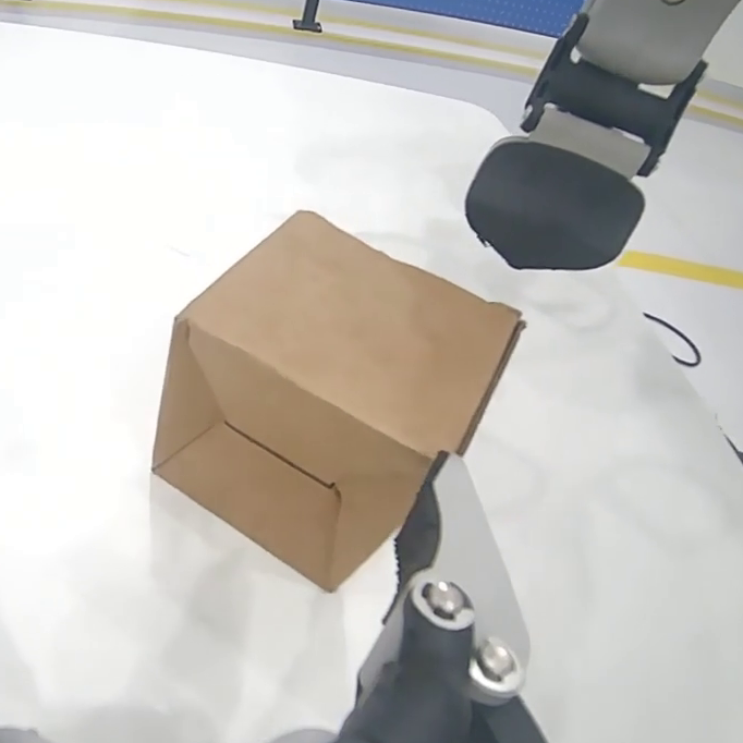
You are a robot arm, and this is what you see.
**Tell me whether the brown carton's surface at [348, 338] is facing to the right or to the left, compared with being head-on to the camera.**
right

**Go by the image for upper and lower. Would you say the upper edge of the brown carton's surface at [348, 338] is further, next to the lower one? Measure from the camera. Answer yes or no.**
yes

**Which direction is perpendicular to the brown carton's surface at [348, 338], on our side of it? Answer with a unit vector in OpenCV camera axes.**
[0.33, -0.67, -0.66]

